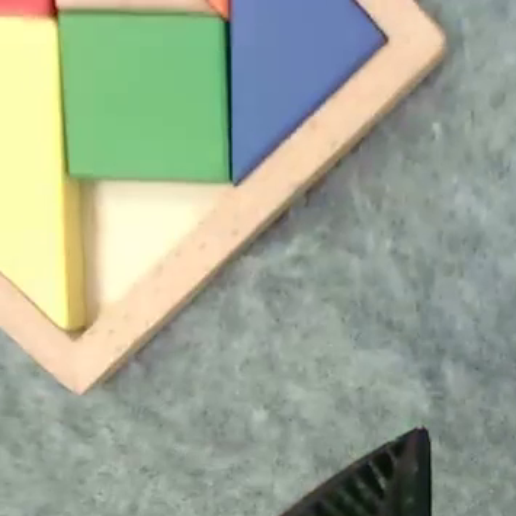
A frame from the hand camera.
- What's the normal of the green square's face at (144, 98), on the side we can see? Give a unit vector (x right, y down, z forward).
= x=-0.26, y=-0.05, z=-0.96
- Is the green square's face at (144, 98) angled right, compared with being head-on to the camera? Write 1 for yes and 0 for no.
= 0
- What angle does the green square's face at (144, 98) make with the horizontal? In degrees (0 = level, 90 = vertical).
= 5 deg
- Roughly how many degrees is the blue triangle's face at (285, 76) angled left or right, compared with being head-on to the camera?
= 12 deg left
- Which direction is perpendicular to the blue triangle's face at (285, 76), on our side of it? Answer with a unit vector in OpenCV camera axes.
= x=-0.25, y=0.00, z=-0.97
